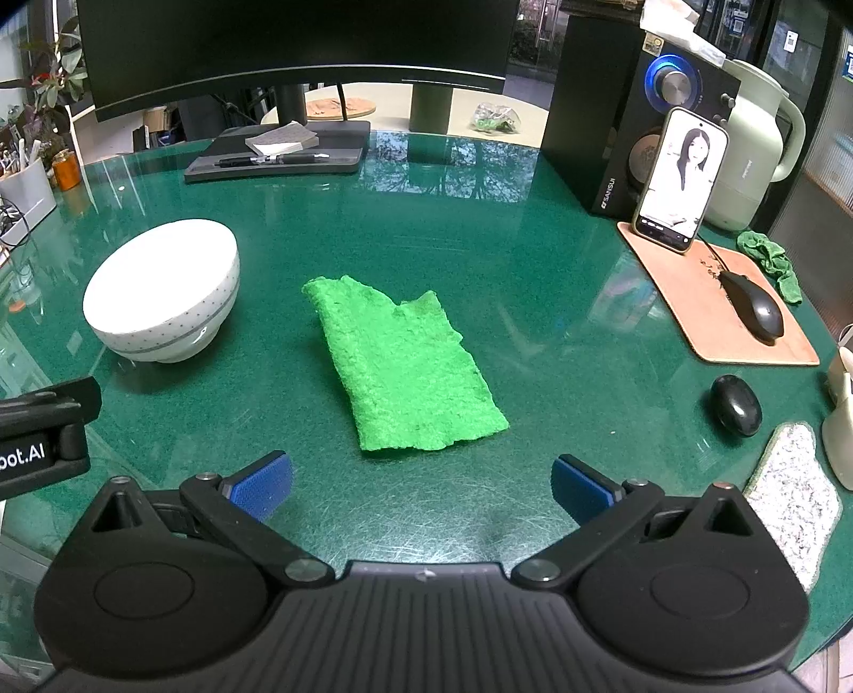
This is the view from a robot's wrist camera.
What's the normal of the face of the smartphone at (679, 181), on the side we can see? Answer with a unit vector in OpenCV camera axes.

x=-0.29, y=0.55, z=-0.78

